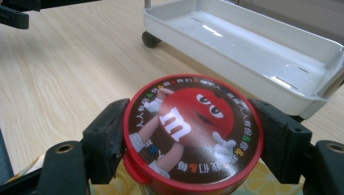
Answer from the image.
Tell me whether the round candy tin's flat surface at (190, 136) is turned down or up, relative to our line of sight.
Up.
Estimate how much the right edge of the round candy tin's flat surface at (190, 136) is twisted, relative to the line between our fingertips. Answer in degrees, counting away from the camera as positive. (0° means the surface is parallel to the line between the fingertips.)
2
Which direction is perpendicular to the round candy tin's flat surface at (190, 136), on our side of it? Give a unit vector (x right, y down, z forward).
[0.05, -0.65, -0.76]
